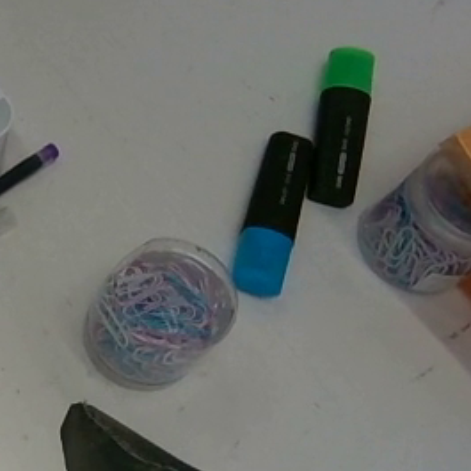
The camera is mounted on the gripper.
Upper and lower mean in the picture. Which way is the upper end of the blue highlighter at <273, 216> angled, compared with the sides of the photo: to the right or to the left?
To the right
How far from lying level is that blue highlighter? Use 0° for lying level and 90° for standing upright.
2 degrees
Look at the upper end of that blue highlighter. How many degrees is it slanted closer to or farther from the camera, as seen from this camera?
41 degrees farther from the camera
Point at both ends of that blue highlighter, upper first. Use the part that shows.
<293, 132> and <253, 295>
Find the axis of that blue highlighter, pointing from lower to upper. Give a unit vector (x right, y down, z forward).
x=0.17, y=-0.77, z=0.62
